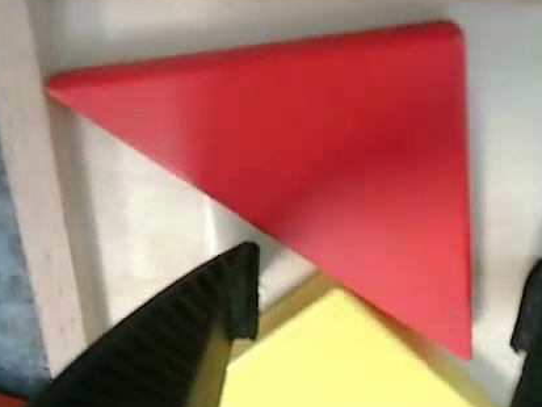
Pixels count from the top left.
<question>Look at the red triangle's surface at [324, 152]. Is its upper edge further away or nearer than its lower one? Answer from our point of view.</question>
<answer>nearer</answer>
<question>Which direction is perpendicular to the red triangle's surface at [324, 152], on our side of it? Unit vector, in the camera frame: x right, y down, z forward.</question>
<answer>[-0.08, 0.51, -0.86]</answer>
